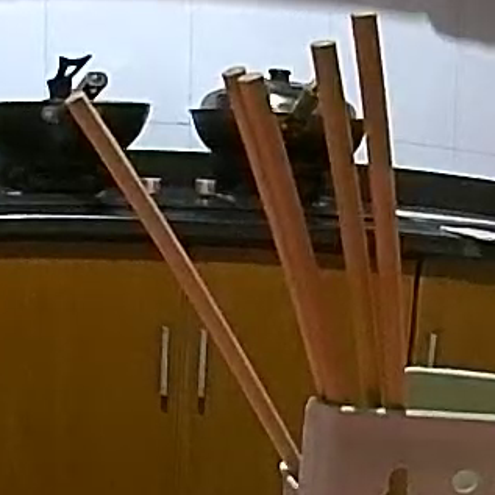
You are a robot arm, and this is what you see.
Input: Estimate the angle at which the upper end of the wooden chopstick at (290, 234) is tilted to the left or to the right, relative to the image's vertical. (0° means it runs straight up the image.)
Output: To the left by 16 deg
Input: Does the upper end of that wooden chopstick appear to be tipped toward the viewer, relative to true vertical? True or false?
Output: True
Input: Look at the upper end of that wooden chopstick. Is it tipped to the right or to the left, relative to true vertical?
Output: To the left
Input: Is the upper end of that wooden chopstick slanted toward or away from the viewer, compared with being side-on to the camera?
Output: Toward the viewer
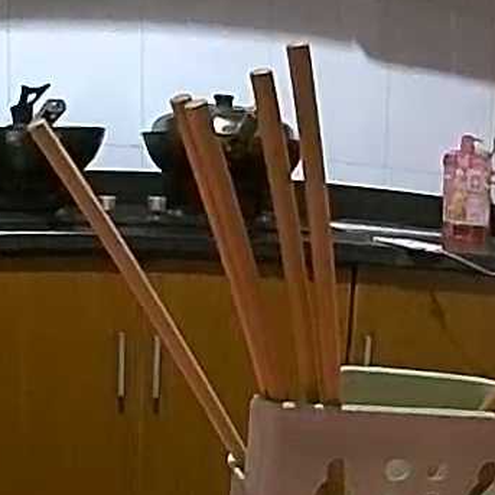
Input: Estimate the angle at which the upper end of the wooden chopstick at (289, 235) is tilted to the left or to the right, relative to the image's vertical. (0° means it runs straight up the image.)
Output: To the left by 9 deg
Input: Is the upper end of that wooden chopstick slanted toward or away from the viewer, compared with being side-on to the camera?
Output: Toward the viewer
